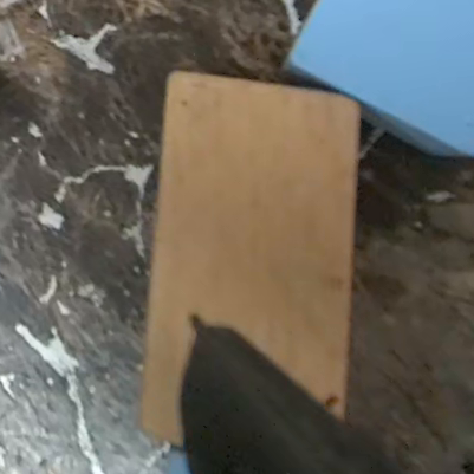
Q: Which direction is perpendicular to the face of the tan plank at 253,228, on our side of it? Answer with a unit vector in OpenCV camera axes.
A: [-0.01, 0.07, -1.00]
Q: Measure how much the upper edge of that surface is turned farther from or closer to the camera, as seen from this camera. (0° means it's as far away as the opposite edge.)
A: 4 degrees closer
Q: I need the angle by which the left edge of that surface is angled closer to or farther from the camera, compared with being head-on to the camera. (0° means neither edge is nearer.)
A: 0 degrees
